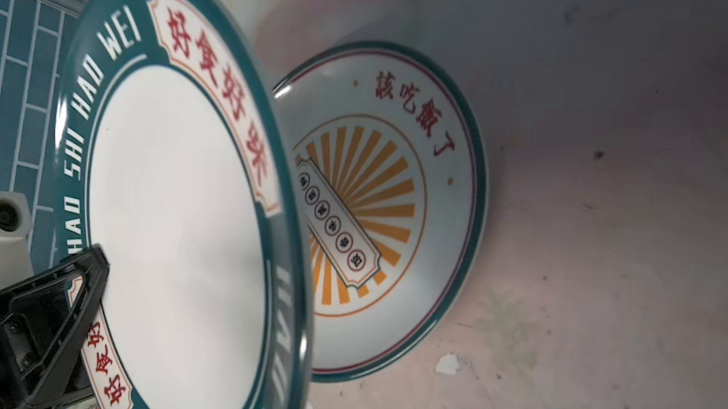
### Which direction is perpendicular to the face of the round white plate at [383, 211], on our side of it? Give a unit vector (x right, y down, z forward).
[-0.56, -0.19, -0.81]

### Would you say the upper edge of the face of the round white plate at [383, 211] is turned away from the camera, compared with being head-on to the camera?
yes

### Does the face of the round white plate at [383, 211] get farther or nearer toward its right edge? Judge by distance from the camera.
nearer

